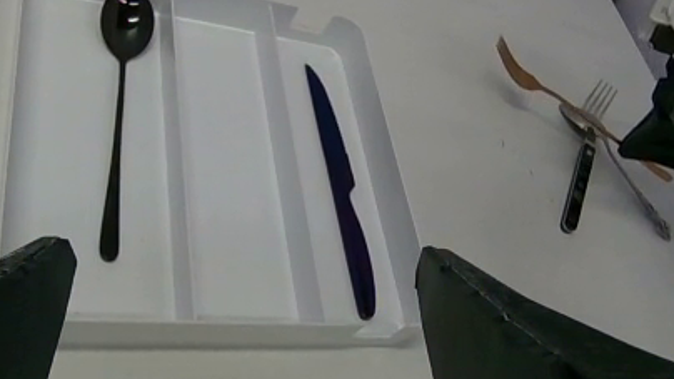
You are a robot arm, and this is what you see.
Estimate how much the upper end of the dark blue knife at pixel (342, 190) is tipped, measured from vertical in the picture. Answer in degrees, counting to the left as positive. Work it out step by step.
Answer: Ends: upper (313, 64); lower (371, 318)
Result: 13
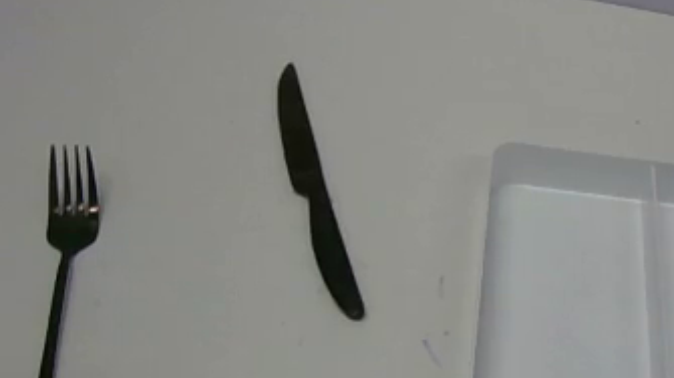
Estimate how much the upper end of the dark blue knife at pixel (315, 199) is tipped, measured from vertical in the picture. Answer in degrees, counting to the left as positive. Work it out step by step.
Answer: Ends: upper (276, 67); lower (352, 320)
Result: 16
